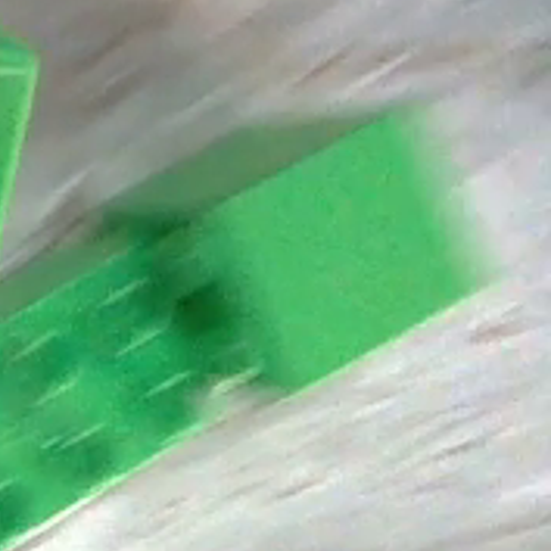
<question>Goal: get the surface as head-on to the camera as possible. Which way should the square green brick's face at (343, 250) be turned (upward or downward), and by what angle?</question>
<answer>Turn it 3 deg upward.</answer>
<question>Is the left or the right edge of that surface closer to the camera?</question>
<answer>The left edge.</answer>
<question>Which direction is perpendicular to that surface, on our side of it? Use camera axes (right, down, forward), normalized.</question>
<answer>[0.64, 0.05, -0.77]</answer>
